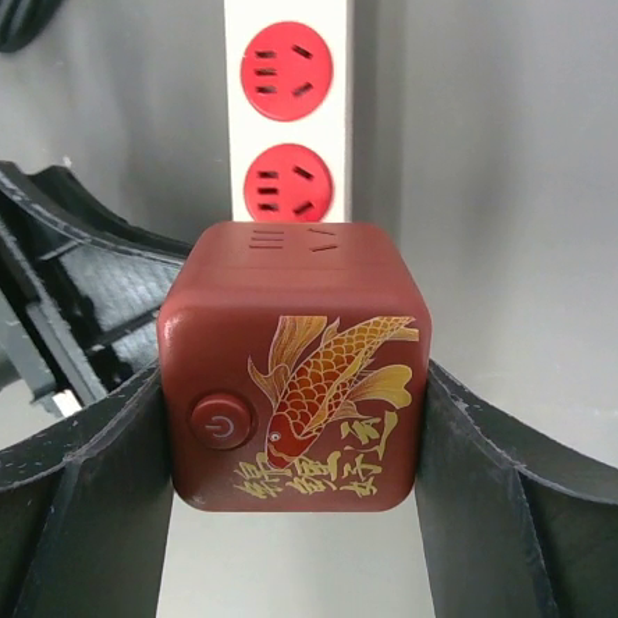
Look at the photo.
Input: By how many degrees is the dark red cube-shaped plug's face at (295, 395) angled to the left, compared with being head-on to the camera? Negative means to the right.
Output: 2
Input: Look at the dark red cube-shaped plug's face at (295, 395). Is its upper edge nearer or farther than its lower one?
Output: nearer
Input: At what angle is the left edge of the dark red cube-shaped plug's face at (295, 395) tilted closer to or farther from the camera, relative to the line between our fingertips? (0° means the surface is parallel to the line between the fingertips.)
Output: 1 degree farther from the camera
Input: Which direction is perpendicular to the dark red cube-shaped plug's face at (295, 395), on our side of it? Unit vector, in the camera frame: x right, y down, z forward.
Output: [-0.01, 0.31, -0.95]
